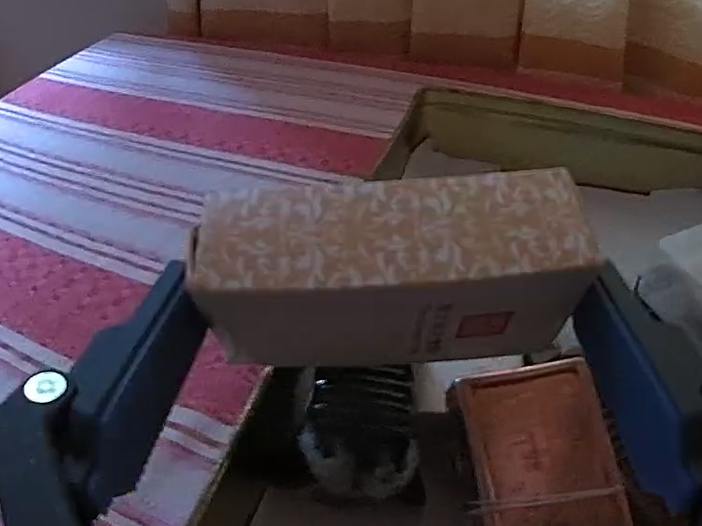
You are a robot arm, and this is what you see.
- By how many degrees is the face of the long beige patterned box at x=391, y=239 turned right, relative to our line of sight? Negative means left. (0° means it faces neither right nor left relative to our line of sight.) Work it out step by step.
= Normal (right, down, forward): [0.00, -0.50, -0.87]
Result: 4
